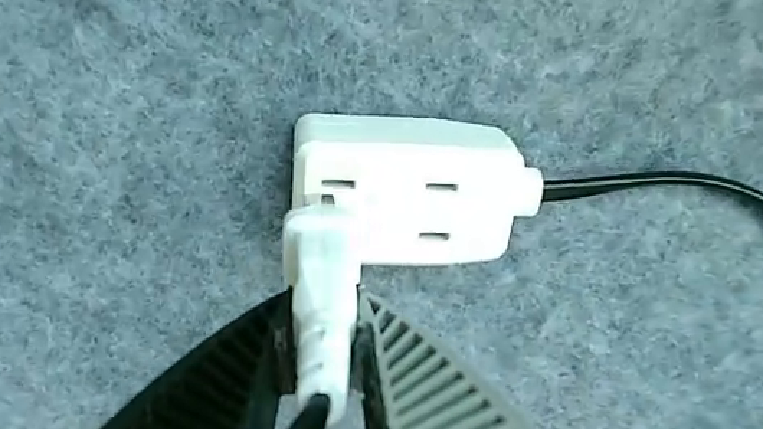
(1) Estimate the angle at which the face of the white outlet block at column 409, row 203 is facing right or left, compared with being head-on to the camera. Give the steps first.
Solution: Normal (right, down, forward): (0.20, 0.43, -0.88)
Result: 15° right.
